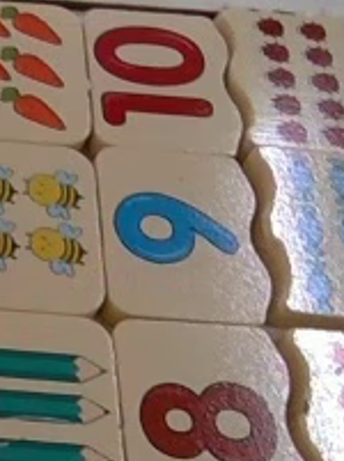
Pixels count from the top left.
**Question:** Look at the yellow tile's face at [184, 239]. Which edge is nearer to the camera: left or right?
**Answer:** Left.

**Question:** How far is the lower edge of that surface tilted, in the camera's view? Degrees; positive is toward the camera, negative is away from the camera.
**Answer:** 38

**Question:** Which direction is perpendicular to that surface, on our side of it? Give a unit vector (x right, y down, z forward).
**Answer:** (0.38, -0.58, -0.72)

